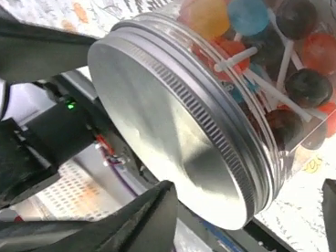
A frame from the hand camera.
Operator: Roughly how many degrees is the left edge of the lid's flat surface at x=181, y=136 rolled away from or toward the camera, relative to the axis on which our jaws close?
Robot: away by 41 deg
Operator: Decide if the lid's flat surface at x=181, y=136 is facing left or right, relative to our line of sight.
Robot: left
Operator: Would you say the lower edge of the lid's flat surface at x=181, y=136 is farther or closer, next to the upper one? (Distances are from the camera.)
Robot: farther
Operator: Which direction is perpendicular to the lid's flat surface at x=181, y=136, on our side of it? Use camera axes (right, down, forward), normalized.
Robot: x=-0.74, y=0.56, z=-0.36
